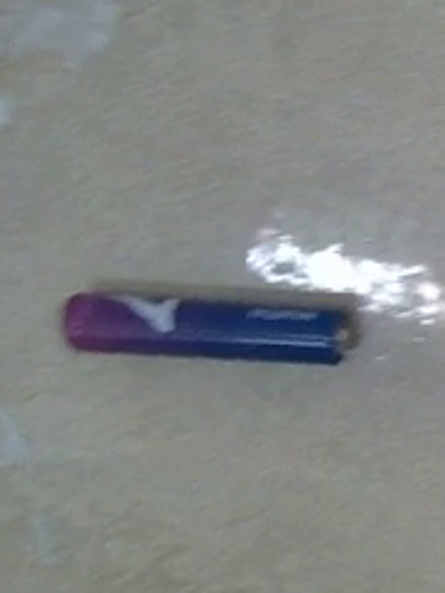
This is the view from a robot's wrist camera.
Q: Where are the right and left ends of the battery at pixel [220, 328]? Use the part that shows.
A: [357, 334] and [62, 320]
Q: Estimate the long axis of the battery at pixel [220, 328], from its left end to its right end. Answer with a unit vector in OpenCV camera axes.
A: [0.95, 0.03, -0.30]
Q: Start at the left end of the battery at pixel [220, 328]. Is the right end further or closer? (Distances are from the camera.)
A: closer
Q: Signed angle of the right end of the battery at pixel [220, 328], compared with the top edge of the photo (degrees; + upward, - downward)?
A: -3
